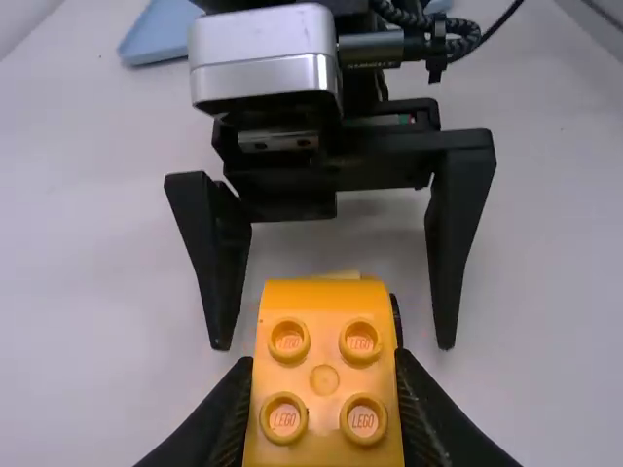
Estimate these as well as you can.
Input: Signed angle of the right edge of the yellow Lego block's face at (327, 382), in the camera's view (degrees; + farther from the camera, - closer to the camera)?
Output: -1
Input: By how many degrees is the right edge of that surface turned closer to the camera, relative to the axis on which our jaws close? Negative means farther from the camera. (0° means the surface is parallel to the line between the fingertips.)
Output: 1
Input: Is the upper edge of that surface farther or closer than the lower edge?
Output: farther
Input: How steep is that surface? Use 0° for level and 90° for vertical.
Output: 10 deg
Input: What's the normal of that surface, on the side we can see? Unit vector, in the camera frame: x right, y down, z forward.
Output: (-0.05, -0.53, -0.85)
